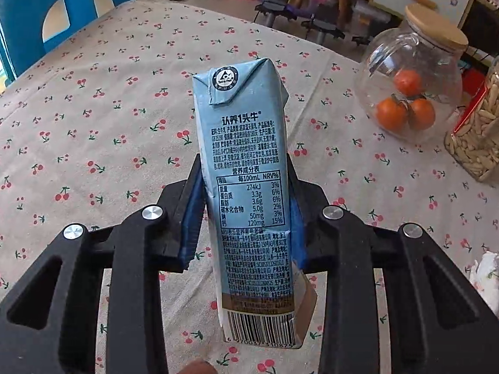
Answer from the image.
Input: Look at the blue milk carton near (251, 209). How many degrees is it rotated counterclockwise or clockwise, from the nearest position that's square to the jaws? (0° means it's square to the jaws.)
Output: 8 degrees counterclockwise
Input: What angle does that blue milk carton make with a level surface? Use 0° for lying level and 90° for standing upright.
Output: 29 degrees
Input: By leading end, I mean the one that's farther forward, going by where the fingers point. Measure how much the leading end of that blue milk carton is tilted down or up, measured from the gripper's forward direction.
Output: 58 degrees up
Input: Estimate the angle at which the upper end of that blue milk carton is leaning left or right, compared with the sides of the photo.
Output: 7 degrees left
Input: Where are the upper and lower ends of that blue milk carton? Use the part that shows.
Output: (234, 61) and (268, 352)
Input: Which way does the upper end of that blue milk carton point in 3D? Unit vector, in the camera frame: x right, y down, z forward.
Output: (-0.11, -0.99, -0.06)
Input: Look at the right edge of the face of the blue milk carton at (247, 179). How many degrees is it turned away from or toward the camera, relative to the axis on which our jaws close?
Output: 15 degrees toward the camera
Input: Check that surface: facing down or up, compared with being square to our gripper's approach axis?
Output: up
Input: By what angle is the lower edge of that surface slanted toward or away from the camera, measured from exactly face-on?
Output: 4 degrees away from the camera
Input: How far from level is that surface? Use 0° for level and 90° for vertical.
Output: 37 degrees
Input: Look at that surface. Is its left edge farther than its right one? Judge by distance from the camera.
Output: yes
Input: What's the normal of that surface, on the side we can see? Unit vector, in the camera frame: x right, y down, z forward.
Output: (-0.21, 0.09, -0.97)
